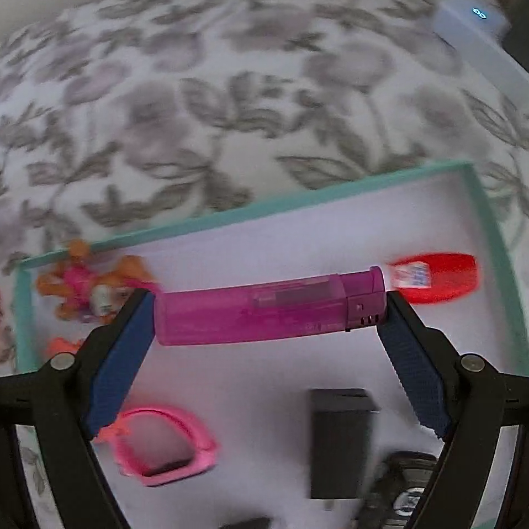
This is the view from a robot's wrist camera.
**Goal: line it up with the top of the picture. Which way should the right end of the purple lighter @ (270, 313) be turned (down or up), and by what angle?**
Turn it 6 degrees down.

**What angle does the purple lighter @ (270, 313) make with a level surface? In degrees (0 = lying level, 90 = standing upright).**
1 degree.

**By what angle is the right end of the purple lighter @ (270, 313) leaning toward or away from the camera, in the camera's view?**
7 degrees toward the camera.

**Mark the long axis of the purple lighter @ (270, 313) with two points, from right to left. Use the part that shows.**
(386, 296) and (154, 320)

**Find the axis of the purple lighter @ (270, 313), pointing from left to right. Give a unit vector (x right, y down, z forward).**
x=0.99, y=-0.12, z=-0.12

